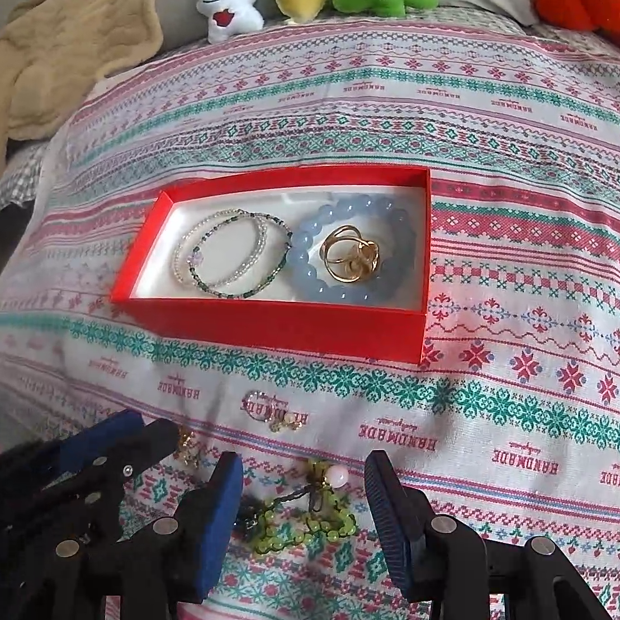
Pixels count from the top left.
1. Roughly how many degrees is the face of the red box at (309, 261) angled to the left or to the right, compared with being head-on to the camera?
Left by 21°.
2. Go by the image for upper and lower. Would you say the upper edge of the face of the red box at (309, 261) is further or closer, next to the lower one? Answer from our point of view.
Further.
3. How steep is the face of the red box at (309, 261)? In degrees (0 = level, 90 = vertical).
4°.
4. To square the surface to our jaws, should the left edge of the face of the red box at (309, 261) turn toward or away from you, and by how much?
Turn it toward me by 19°.
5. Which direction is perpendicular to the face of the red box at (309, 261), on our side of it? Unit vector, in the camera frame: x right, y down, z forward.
[-0.31, -0.41, -0.86]
